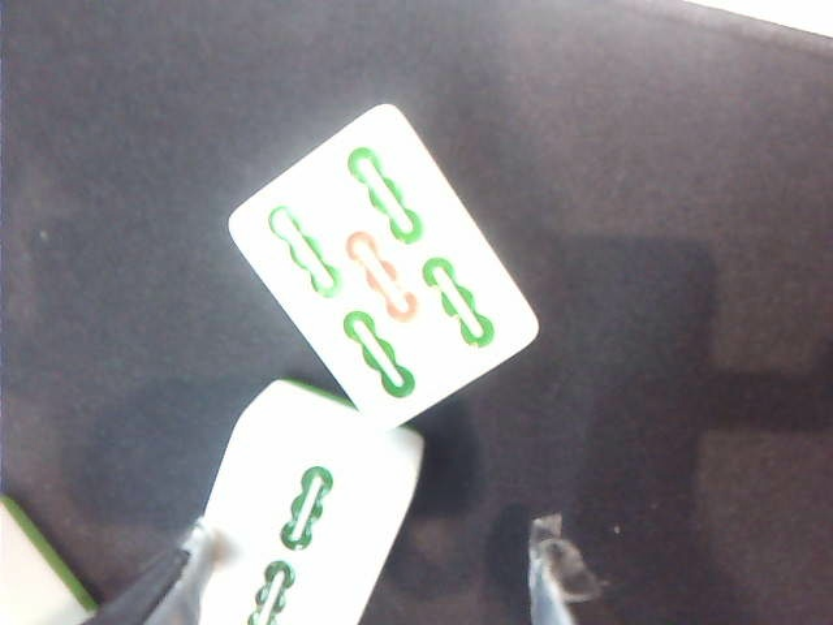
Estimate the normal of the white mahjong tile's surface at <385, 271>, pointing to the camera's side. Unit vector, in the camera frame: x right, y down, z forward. [-0.09, 0.22, -0.97]
